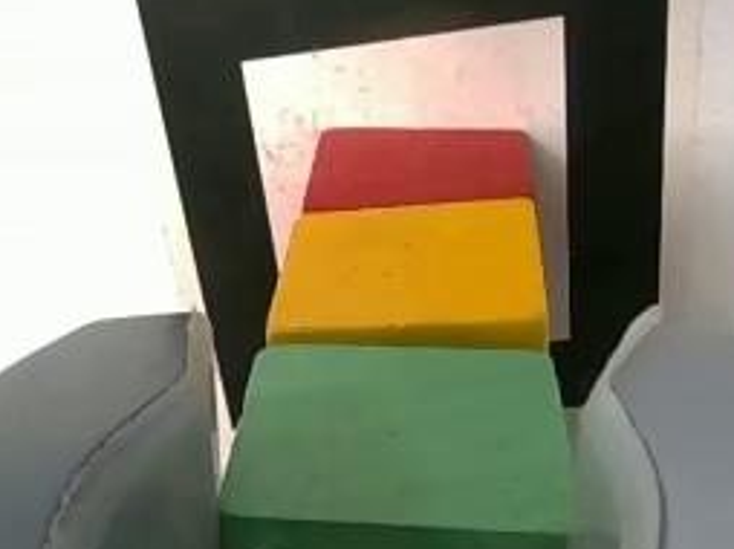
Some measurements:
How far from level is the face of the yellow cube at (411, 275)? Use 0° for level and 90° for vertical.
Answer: 89°
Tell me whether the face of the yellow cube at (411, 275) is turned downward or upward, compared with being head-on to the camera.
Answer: up
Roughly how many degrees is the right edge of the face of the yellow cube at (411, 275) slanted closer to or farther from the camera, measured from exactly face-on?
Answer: closer by 4°
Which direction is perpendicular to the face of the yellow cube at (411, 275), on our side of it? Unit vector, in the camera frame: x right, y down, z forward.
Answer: [-0.05, -0.89, -0.45]
